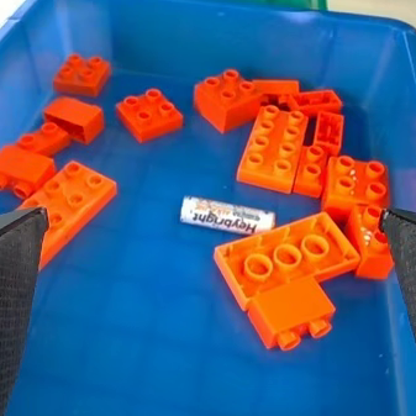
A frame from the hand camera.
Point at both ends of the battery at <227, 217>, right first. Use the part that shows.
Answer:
<274, 225> and <181, 208>
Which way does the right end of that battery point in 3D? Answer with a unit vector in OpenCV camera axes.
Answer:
x=0.98, y=0.18, z=-0.03
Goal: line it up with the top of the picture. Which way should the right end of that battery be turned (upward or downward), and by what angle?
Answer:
Turn it 10 degrees upward
